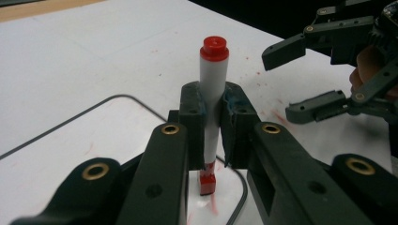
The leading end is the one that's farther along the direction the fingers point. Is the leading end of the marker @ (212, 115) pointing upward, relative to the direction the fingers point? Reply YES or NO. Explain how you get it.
Ends: lower (208, 195); upper (215, 36)
Axis, upper to lower (right, down, forward): [0.00, 0.83, 0.56]
Fingers: [0.00, -0.30, 0.95]
Result: NO
